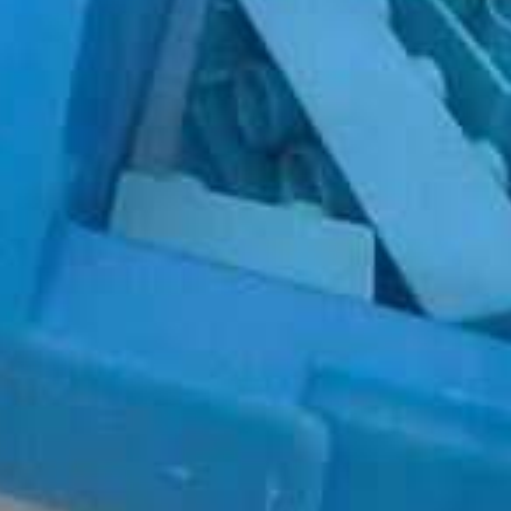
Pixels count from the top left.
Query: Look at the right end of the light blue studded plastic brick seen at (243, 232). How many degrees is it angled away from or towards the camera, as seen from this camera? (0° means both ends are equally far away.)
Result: 5° away
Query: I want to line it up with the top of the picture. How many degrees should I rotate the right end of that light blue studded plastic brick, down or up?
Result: Turn it 14° up
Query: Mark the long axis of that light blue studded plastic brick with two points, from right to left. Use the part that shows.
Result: (378, 266) and (114, 198)
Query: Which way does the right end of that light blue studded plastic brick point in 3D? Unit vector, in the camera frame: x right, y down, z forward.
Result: x=0.97, y=0.22, z=0.10
